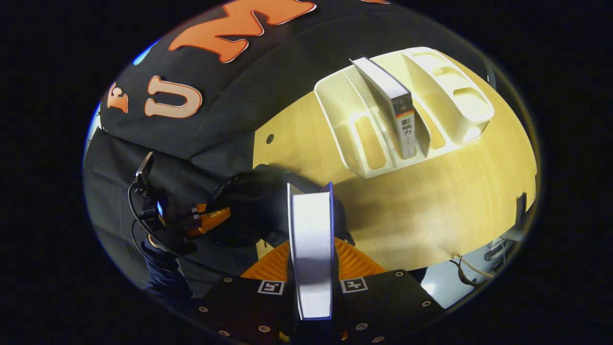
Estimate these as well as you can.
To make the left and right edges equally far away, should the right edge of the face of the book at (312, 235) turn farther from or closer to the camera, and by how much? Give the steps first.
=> Normal (right, down, forward): x=-0.07, y=-0.24, z=-0.97
Result: Turn it farther from the camera by 2°
